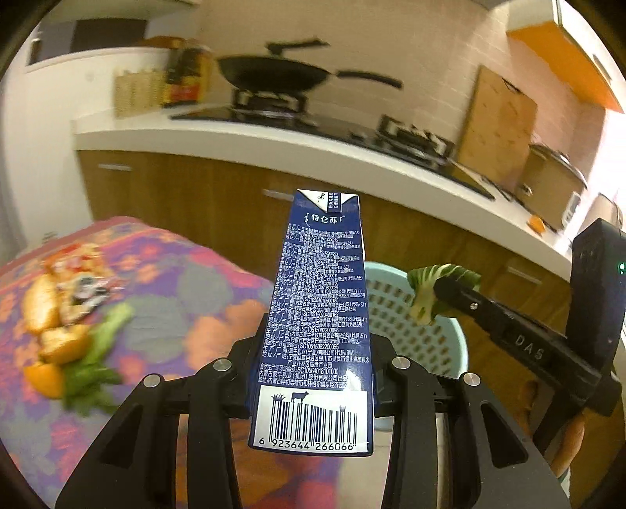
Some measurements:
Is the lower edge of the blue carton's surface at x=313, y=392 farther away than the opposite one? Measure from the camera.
no
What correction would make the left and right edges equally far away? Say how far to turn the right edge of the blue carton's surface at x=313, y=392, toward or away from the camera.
turn it away from the camera by 1 deg
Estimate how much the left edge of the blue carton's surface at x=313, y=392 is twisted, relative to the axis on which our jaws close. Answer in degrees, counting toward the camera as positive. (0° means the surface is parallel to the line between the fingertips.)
-2
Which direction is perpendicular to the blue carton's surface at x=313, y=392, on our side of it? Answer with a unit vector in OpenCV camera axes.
x=-0.02, y=-0.72, z=-0.69
